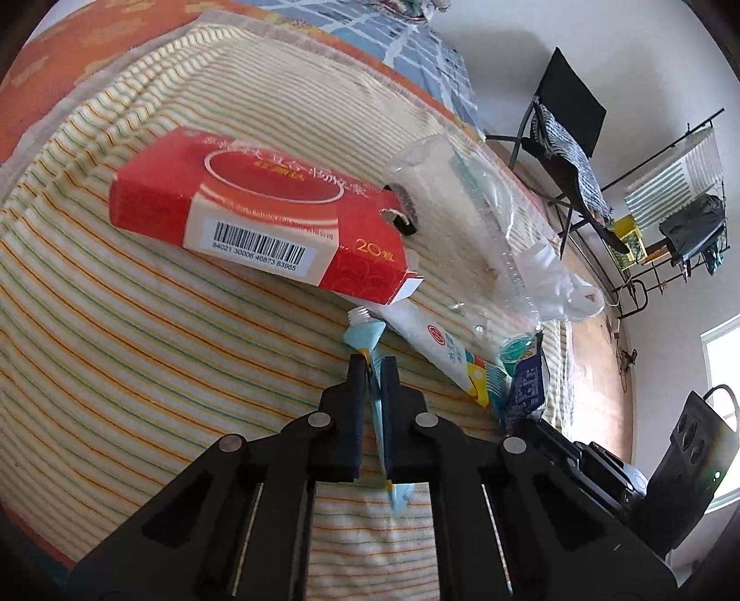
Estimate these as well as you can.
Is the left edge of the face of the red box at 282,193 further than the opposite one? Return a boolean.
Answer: false
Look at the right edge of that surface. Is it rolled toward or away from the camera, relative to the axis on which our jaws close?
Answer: away from the camera
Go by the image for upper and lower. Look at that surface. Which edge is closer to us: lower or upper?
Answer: the lower edge
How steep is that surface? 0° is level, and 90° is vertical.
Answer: 19 deg
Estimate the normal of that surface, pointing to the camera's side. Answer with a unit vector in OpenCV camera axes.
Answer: [0.50, -0.58, -0.65]
